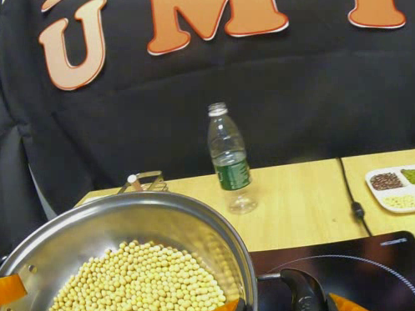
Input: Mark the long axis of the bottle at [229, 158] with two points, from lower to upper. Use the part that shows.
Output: [243, 213] and [217, 102]
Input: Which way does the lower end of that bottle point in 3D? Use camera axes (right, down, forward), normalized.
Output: [0.22, 0.95, 0.21]
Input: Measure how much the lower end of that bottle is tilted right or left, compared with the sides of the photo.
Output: 13 degrees right.
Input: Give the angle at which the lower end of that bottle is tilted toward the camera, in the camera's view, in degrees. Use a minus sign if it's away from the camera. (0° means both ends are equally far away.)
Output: -15
